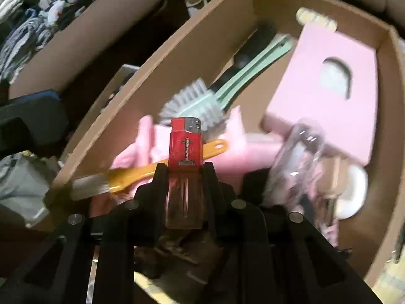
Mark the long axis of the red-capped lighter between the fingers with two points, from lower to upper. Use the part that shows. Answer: (185, 228) and (186, 117)
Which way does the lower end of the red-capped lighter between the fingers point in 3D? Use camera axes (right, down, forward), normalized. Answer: x=0.03, y=0.94, z=-0.35
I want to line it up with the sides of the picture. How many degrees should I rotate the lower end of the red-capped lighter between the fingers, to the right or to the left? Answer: turn it right by 1°
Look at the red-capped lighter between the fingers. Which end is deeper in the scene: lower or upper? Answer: upper
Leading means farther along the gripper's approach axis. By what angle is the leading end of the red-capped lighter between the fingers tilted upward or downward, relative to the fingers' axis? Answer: up by 44°
